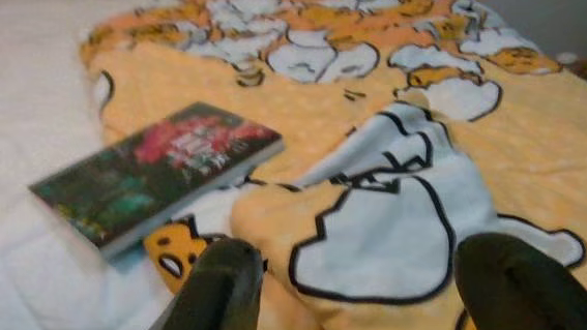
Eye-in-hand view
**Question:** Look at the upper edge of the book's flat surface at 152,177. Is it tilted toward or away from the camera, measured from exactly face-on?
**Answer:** away

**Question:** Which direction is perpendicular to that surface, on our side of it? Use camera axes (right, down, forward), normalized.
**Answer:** (-0.13, -0.83, -0.54)

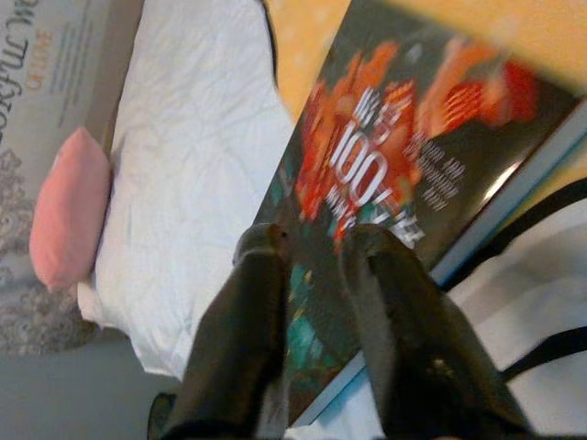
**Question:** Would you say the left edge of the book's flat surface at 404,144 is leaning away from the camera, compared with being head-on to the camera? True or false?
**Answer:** true

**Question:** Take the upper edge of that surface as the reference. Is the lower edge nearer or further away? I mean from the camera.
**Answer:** nearer

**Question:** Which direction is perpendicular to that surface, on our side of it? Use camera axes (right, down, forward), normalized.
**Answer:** (-0.87, -0.13, -0.47)

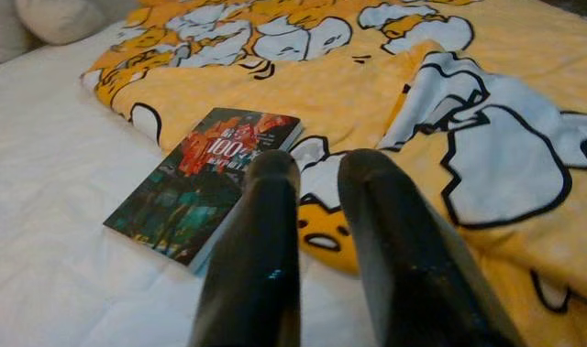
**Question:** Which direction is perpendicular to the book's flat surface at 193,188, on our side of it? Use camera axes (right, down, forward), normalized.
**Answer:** (-0.31, -0.67, -0.67)

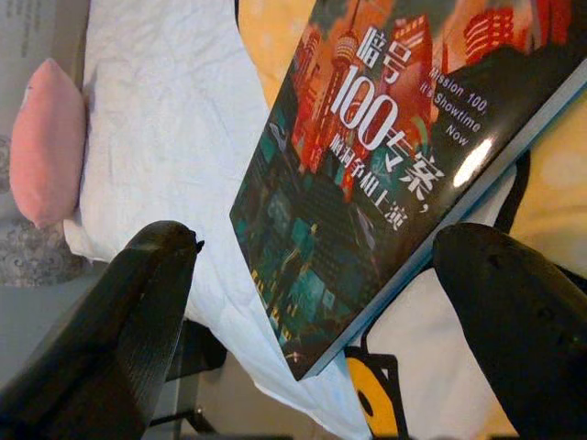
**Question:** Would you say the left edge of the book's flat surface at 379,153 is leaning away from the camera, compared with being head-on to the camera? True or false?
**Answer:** true

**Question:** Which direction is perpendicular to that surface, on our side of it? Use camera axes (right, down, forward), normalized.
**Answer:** (-0.83, -0.01, -0.55)

